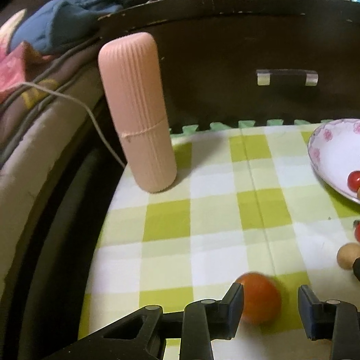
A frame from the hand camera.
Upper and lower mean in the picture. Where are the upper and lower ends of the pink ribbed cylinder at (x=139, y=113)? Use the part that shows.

(x=125, y=36) and (x=160, y=190)

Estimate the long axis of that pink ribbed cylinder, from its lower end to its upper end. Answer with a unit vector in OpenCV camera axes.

[-0.18, -0.74, -0.65]

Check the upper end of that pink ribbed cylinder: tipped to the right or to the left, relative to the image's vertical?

to the left

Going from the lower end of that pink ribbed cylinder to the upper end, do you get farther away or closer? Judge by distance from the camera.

closer

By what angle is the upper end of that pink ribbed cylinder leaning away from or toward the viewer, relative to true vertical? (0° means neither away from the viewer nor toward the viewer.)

0 deg

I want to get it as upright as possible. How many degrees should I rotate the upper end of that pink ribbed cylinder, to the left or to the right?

turn it to the left by 1 deg

